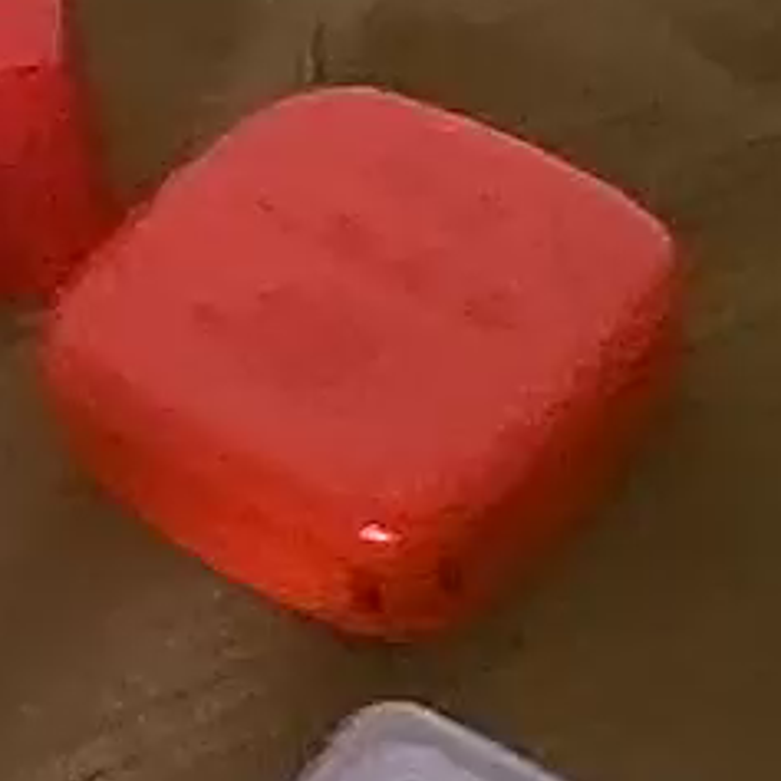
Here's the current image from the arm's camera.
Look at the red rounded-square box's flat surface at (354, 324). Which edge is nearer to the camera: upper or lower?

lower

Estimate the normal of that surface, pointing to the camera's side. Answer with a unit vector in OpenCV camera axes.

x=-0.08, y=-0.61, z=-0.79

